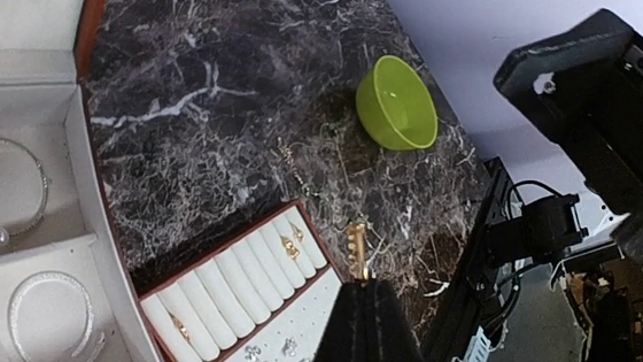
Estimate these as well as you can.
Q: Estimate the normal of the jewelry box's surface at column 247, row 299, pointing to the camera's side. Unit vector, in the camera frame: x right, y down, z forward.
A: x=0.64, y=-0.29, z=-0.71
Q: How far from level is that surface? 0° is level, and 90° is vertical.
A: 1 degree
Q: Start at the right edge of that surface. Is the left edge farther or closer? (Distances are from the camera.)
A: closer
